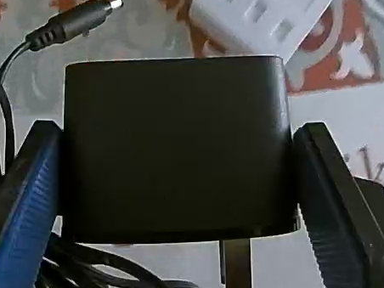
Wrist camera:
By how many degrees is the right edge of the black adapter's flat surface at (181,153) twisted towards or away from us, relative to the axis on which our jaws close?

1° away

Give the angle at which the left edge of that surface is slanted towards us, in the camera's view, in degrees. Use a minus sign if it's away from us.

3

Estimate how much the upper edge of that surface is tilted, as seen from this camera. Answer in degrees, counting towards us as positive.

-5

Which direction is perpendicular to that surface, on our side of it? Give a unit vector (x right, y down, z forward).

x=0.06, y=-0.10, z=-0.99

